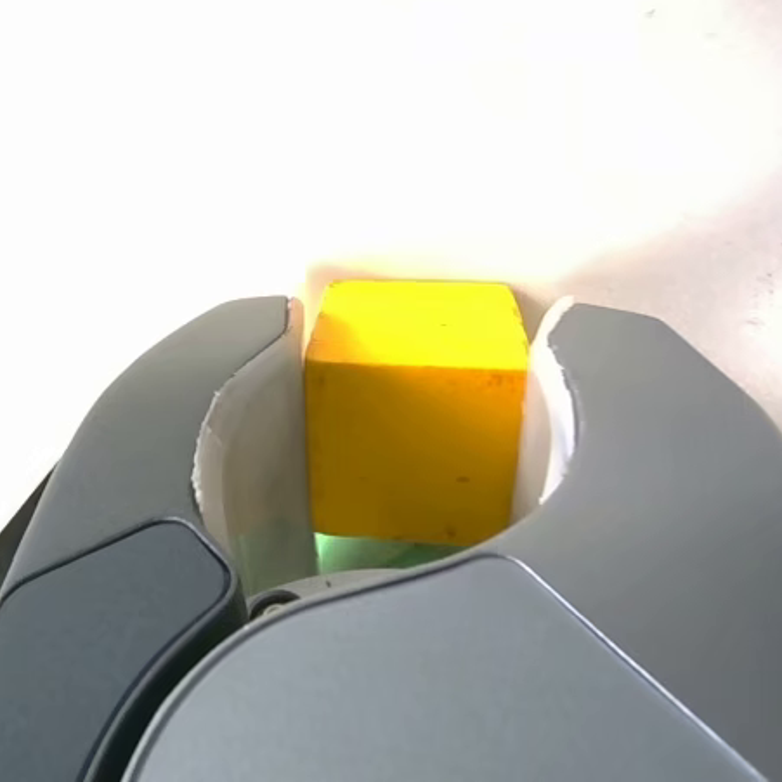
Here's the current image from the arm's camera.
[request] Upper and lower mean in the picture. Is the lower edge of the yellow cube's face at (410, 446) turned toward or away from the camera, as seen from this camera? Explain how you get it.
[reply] Normal (right, down, forward): [-0.02, 0.39, -0.92]
Result: Away.
